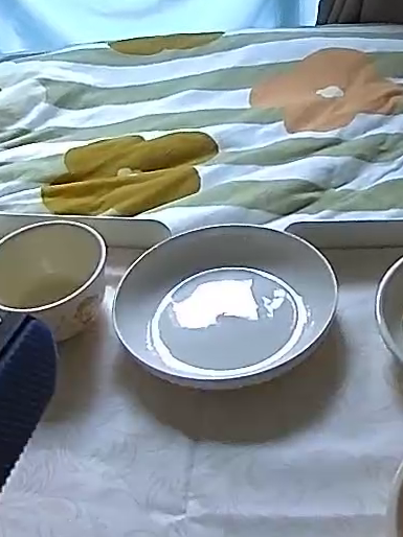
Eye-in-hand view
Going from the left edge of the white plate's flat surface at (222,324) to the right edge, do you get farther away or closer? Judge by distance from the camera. Closer.
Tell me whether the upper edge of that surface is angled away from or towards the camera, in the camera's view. Away from the camera.
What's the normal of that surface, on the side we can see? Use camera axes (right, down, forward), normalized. (-0.14, -0.72, -0.68)
